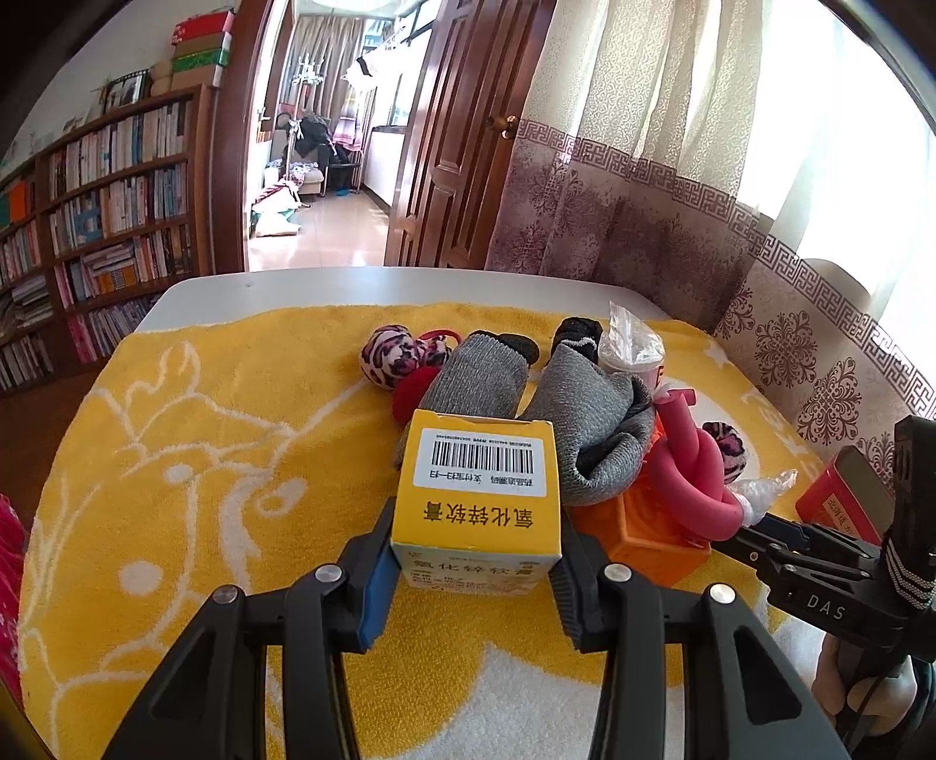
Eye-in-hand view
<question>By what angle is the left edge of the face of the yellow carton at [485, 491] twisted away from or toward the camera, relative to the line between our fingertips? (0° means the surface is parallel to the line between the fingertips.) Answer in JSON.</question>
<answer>{"direction": "toward", "degrees": 4}</answer>
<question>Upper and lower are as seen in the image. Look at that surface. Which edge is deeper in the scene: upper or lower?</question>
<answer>upper</answer>
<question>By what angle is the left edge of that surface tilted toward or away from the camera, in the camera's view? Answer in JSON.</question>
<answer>{"direction": "toward", "degrees": 7}</answer>
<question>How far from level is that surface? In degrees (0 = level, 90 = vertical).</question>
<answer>16 deg</answer>
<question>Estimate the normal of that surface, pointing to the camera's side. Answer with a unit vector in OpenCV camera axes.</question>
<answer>[0.07, -0.63, -0.77]</answer>
